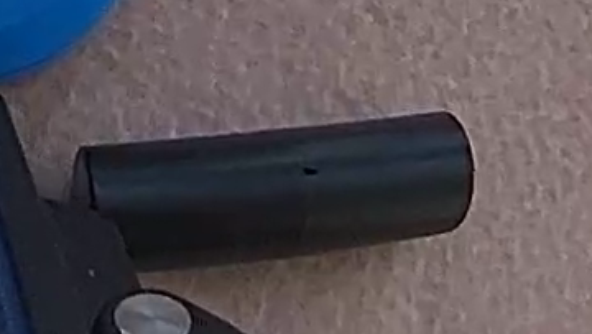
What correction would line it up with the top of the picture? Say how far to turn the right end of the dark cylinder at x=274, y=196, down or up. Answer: turn it down by 7°
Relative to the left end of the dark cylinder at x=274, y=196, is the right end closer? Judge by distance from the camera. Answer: no
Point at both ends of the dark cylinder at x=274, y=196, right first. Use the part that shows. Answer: x=473, y=168 and x=73, y=214
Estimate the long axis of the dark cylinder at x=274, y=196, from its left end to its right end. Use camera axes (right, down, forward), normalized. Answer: x=0.92, y=-0.07, z=0.38
